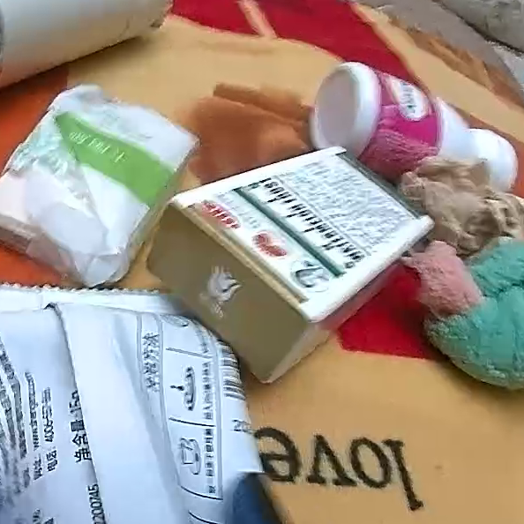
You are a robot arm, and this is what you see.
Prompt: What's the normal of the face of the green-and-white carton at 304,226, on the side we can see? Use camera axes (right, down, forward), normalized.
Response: (0.42, -0.70, -0.58)

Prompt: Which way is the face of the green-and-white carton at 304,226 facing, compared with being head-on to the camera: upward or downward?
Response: Up.

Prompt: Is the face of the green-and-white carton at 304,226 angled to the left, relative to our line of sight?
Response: Nope.

